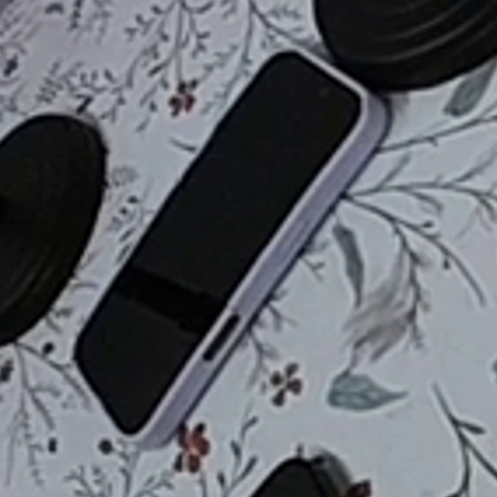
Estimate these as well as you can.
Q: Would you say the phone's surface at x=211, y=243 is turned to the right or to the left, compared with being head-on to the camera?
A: to the left
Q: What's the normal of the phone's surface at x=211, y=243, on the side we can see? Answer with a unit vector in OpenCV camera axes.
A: (-0.70, -0.38, -0.61)
